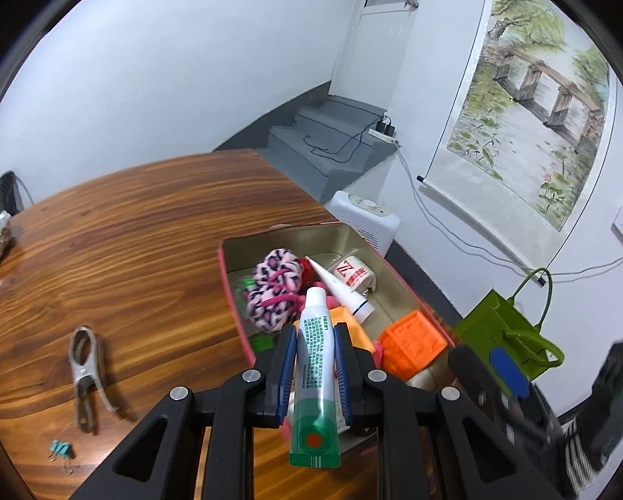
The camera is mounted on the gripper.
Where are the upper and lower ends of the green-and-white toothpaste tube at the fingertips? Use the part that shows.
<317, 287> and <314, 468>
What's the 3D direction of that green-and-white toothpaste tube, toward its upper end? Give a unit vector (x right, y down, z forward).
x=0.03, y=-0.58, z=0.82
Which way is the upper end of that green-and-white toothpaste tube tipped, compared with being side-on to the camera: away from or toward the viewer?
away from the viewer
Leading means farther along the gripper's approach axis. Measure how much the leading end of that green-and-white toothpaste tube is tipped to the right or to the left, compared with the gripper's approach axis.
2° to the right
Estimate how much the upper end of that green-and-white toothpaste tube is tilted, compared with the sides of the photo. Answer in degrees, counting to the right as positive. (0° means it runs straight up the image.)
1
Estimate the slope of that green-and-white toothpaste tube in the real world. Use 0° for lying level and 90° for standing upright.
4°
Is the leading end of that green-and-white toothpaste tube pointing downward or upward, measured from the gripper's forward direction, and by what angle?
24° upward
